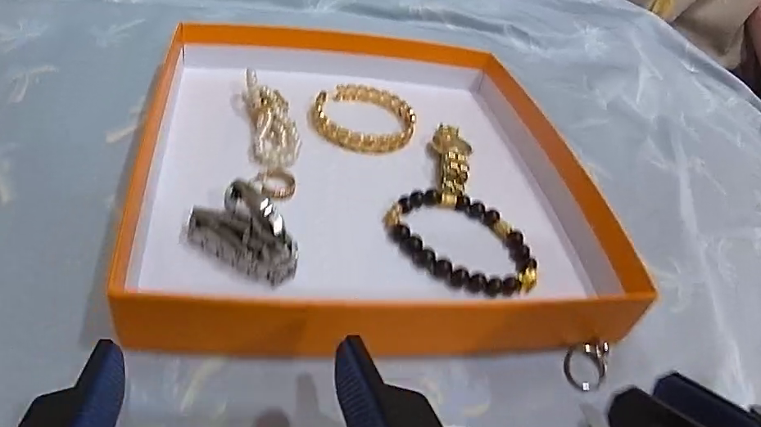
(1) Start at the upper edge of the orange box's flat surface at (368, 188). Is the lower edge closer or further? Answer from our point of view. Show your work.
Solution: Normal (right, down, forward): x=0.24, y=-0.72, z=-0.65
Result: closer
